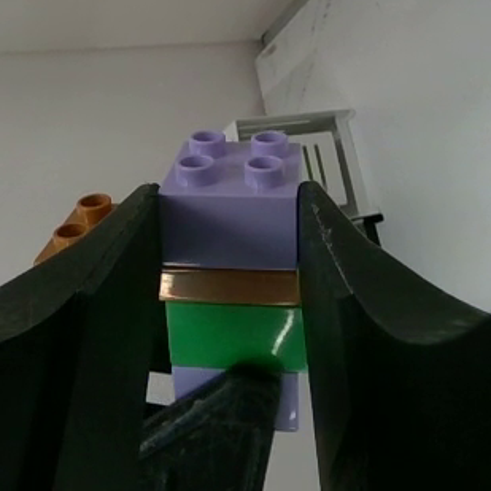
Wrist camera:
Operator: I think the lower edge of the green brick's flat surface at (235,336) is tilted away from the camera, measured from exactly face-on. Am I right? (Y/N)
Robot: Y
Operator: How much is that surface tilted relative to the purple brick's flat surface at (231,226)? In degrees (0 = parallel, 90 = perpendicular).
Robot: 3°
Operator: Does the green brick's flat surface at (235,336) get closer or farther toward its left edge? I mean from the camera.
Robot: farther
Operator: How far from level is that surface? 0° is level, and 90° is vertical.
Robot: 61°
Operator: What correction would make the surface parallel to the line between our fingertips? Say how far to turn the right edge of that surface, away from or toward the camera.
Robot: turn it away from the camera by 6°
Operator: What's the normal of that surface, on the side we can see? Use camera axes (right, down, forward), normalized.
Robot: [-0.12, 0.51, -0.85]
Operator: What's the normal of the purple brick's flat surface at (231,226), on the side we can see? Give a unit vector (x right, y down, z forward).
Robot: [-0.07, 0.49, -0.87]
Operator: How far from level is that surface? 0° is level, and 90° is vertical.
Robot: 63°
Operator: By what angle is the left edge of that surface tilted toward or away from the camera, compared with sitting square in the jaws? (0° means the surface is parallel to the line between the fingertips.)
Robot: away by 3°
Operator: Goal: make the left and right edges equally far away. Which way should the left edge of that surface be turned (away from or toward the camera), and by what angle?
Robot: turn it toward the camera by 6°
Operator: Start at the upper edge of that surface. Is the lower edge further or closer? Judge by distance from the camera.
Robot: further
